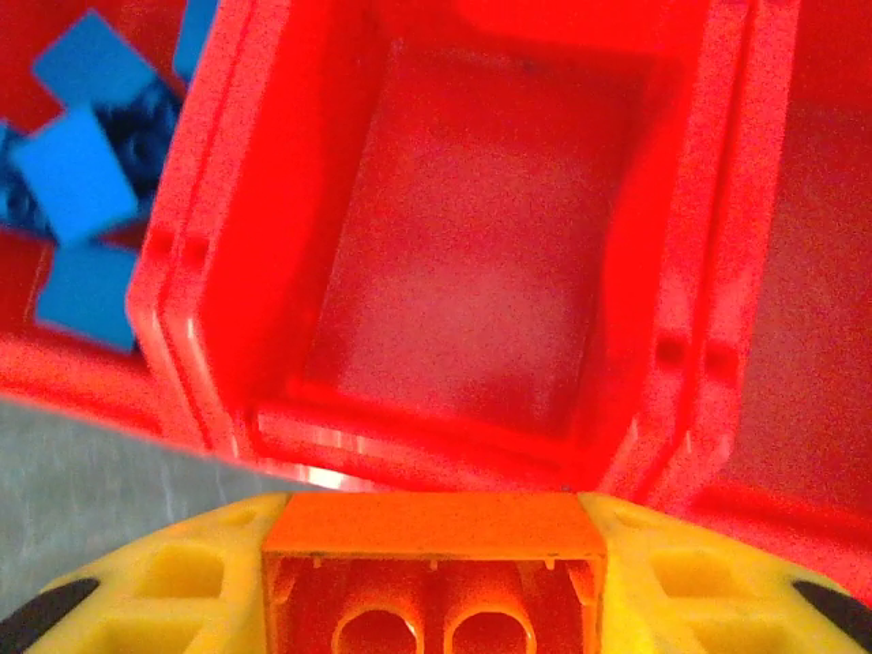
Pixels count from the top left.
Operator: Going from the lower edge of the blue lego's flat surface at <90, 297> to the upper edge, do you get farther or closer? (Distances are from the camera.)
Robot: Farther.
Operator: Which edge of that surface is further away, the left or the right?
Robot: Left.
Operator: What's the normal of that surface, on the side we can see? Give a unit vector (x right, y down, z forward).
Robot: x=-0.11, y=-0.13, z=-0.99
